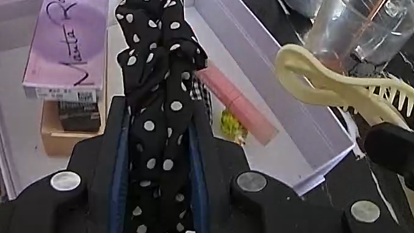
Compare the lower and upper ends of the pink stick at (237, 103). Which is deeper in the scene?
Upper.
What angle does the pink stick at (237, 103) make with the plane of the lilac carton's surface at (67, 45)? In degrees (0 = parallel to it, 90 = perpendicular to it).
2°.
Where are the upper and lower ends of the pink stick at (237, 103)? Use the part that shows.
(203, 67) and (271, 139)
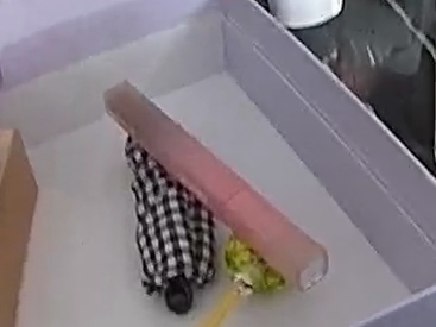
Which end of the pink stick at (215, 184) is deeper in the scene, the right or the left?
Left.
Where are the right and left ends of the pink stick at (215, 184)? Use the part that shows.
(323, 279) and (109, 89)
